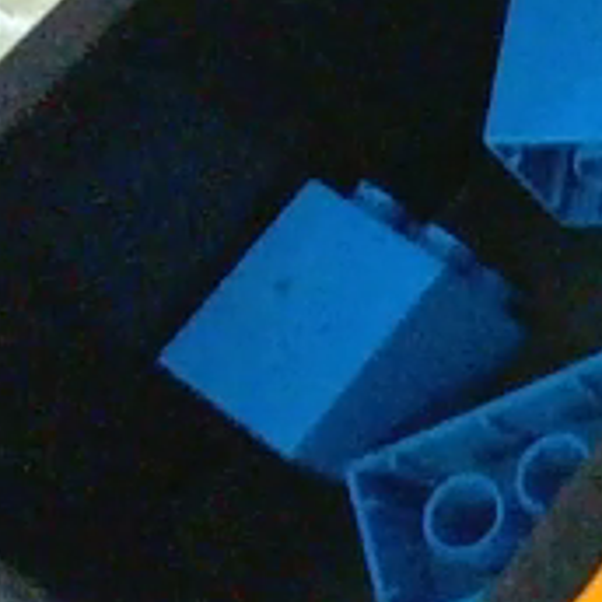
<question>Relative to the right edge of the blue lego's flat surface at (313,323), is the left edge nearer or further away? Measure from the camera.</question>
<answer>further away</answer>
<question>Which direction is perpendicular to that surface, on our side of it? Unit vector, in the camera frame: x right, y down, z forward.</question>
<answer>(-0.52, -0.37, -0.77)</answer>
